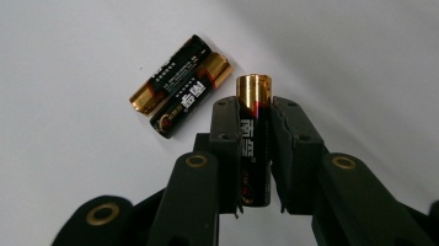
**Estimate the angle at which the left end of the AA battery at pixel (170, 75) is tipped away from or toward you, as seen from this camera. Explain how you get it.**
Ends: left (136, 109); right (204, 42)
Axis, right to left (right, down, forward): x=-0.70, y=0.71, z=0.04
Result: 3 degrees away.

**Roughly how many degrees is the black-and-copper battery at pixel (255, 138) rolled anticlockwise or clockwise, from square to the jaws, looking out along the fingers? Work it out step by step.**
Ends: upper (254, 74); lower (257, 206)
Axis, lower to upper (right, down, forward): x=0.00, y=-1.00, z=0.07
Fingers: x=0.02, y=-0.38, z=0.92
Result: 1 degree anticlockwise.

